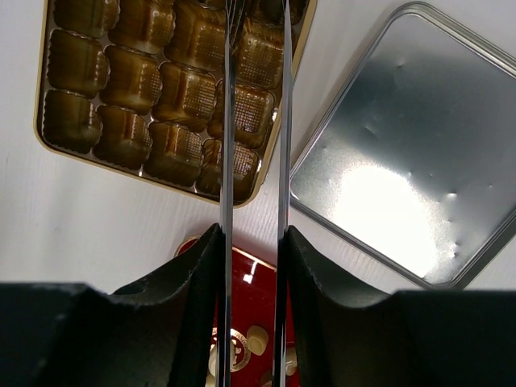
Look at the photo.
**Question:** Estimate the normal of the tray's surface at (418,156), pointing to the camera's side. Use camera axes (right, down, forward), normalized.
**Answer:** x=-0.11, y=0.22, z=-0.97

